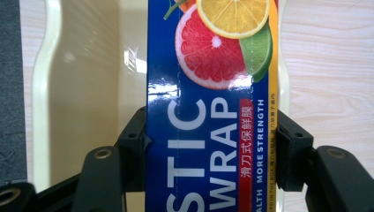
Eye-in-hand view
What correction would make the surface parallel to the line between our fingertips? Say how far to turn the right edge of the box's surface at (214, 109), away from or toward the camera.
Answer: turn it 1° toward the camera
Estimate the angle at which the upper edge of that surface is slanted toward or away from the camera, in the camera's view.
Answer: 0°
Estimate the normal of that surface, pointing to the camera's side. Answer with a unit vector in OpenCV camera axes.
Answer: (0.02, -0.02, -1.00)
